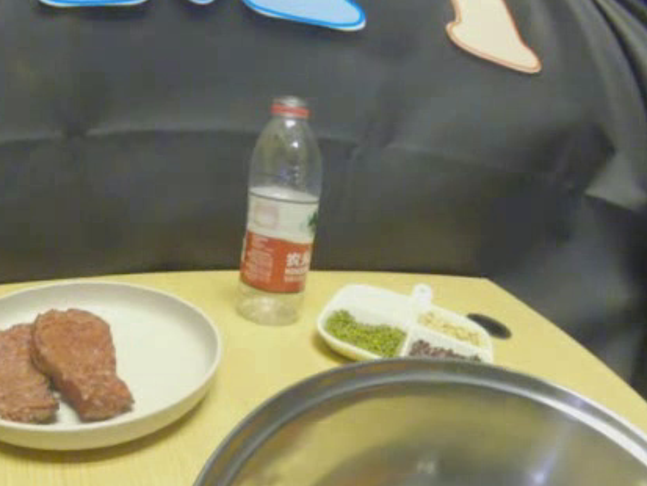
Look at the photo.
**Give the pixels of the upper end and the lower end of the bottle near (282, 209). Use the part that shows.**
(293, 97) and (263, 323)

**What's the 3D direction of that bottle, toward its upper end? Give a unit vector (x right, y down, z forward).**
(0.18, -0.98, -0.12)

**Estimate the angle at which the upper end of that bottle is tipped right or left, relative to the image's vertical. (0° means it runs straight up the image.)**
8° right.

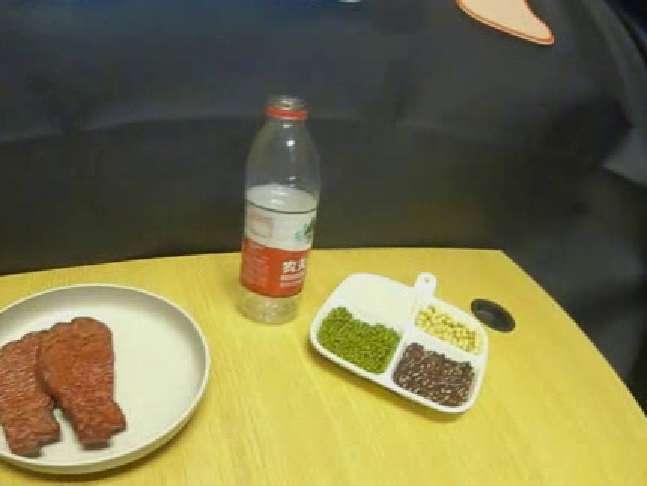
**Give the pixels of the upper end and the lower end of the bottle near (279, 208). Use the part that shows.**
(284, 95) and (264, 322)

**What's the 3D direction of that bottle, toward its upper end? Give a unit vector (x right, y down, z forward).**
(0.17, -0.95, -0.27)

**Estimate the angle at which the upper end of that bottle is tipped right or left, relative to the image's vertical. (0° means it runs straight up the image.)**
5° right.

